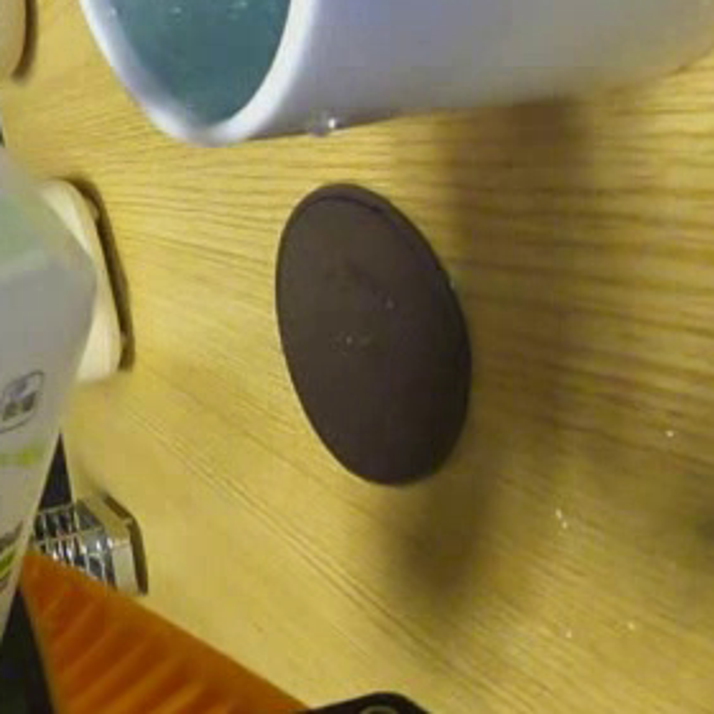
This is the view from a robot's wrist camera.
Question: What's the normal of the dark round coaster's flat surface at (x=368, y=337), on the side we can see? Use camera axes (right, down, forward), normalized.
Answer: [-0.79, 0.25, -0.56]

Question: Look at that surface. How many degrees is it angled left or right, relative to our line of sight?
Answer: 54 degrees left

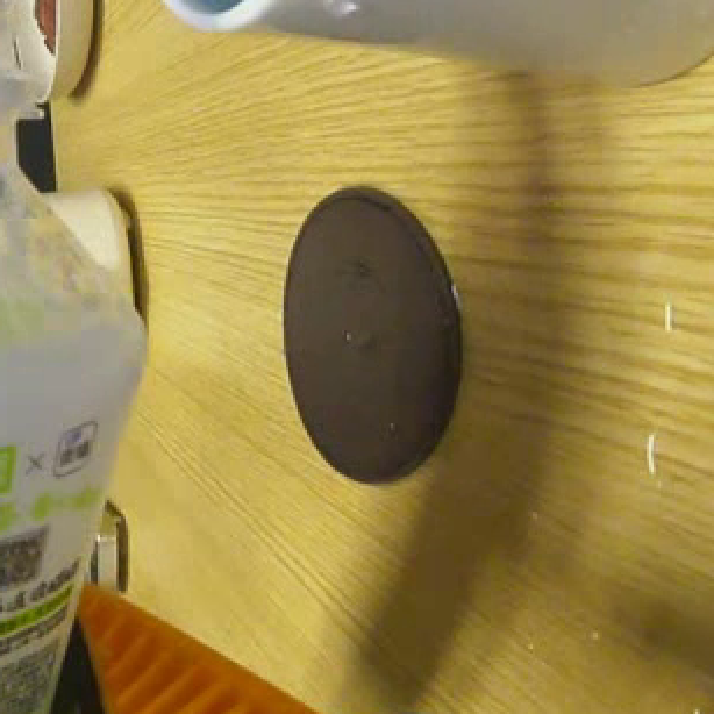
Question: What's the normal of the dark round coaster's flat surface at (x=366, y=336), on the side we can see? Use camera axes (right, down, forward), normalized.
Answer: [-0.81, 0.11, -0.58]

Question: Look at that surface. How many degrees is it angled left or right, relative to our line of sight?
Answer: 54 degrees left

